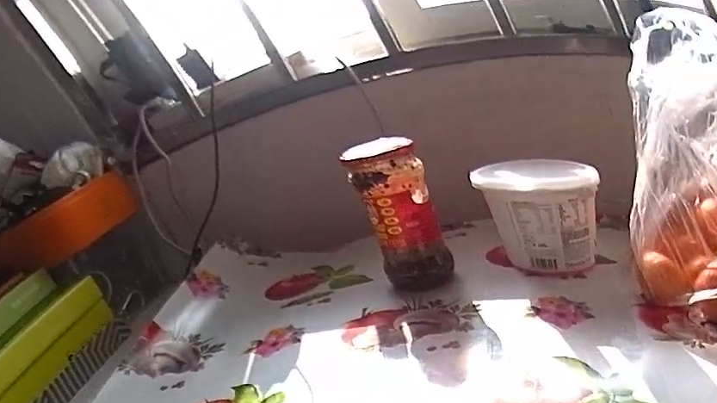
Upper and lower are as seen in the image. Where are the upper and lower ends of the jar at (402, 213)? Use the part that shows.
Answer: (376, 139) and (424, 290)
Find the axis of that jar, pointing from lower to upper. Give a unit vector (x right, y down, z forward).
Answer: [-0.28, -0.94, -0.21]
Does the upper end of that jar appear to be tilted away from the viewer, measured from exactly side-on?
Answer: No.
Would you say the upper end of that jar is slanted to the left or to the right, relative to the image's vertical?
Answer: Left.
